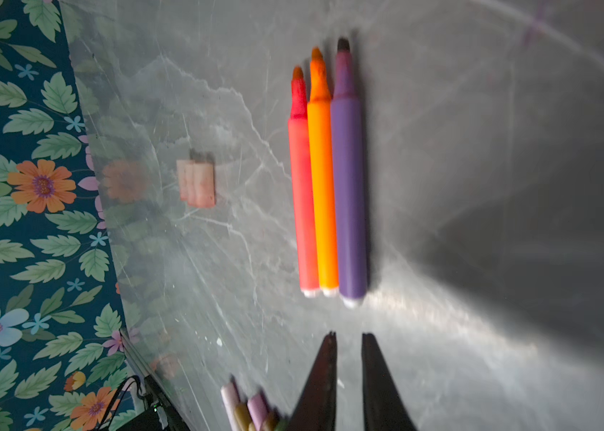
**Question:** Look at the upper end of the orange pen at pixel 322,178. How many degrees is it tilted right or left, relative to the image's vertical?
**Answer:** left by 3°

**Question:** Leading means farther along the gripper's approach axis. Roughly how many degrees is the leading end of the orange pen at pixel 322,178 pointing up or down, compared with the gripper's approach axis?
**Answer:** up by 71°

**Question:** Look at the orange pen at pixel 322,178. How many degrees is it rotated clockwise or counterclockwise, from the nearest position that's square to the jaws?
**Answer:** counterclockwise by 2°

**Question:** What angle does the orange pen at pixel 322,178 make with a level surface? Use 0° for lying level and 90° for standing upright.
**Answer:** 2°

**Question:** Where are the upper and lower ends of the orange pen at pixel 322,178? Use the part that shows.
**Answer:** 317,46 and 328,296

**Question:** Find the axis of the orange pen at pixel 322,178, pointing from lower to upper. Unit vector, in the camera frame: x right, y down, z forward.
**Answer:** x=-0.06, y=-0.99, z=-0.16

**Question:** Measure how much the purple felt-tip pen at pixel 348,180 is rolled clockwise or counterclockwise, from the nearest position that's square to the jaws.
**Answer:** counterclockwise by 3°

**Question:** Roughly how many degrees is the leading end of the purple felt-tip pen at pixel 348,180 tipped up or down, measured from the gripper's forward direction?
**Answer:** up by 72°

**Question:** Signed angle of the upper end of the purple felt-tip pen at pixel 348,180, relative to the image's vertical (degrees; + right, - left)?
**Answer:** -3

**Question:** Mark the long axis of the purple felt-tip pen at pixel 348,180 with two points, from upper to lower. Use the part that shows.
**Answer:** 342,37 and 354,307

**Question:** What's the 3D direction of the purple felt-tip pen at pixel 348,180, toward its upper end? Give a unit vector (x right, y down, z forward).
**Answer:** x=-0.08, y=-0.98, z=-0.16

